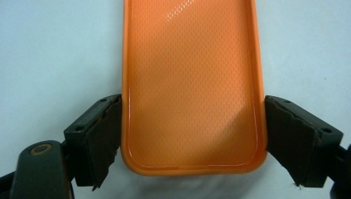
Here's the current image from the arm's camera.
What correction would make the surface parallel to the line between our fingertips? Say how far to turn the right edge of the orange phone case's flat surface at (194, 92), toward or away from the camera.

turn it 1 deg away from the camera

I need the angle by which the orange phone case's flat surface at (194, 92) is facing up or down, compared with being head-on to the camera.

11 deg up

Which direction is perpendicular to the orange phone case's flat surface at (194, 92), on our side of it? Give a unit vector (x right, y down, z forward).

[-0.02, -0.16, -0.99]

